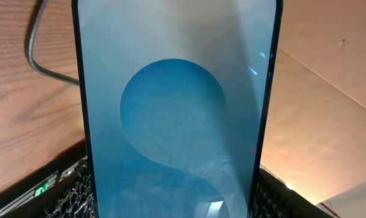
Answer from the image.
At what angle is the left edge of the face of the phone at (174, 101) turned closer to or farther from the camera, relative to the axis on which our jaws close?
0°
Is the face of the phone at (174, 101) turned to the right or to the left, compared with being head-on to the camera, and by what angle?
0°
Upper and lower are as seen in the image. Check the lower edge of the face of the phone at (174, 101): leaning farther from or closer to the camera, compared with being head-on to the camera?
farther from the camera
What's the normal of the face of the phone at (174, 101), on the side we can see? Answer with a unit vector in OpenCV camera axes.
x=0.05, y=0.24, z=-0.97
